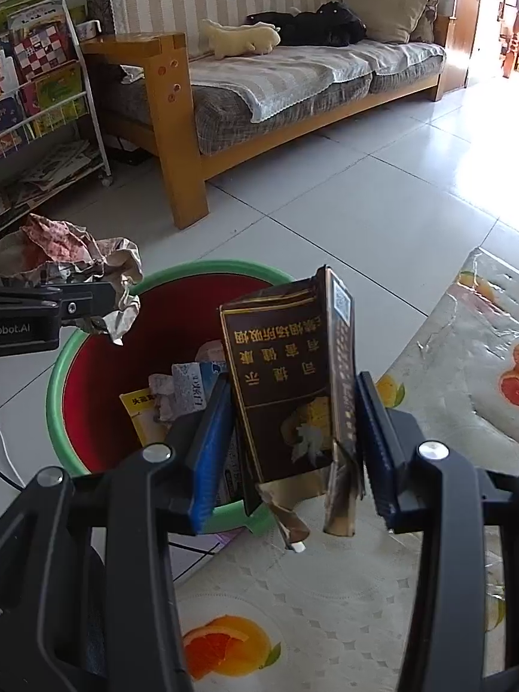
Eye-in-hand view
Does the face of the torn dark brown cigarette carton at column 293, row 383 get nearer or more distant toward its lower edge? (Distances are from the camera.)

nearer

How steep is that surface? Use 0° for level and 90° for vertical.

15 deg

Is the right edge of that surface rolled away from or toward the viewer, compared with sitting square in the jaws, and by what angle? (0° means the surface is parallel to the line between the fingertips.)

3 deg toward the viewer

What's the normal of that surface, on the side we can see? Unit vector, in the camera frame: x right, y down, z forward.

[-0.13, -0.31, -0.94]

